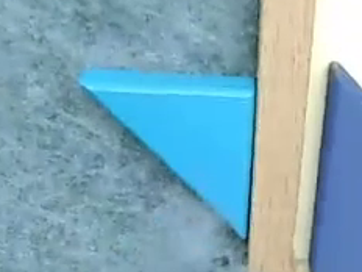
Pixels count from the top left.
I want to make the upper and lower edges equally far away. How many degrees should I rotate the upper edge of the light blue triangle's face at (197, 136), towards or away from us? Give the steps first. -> Normal (right, down, forward): [-0.10, 0.40, -0.91]
Result: Turn it away from us by 24°
